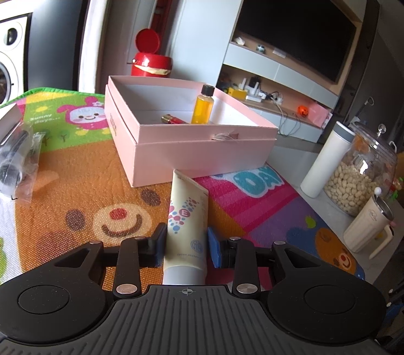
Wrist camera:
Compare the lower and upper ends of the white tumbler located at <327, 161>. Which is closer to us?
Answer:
upper
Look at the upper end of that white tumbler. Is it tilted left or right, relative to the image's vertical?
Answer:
right
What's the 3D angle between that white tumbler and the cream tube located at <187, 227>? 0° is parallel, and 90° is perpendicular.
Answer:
83 deg
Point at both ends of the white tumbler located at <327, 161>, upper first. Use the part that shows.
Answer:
<346, 126> and <305, 194>
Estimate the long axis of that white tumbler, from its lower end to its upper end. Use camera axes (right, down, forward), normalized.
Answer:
[0.25, -0.75, -0.61]
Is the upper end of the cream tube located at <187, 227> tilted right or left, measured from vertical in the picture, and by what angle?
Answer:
2 deg right
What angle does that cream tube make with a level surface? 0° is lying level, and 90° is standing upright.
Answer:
6 deg
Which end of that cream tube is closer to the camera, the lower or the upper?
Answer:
lower
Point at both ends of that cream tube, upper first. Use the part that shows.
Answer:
<189, 170> and <185, 285>
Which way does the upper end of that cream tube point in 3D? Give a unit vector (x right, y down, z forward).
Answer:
[-0.03, -0.53, 0.85]
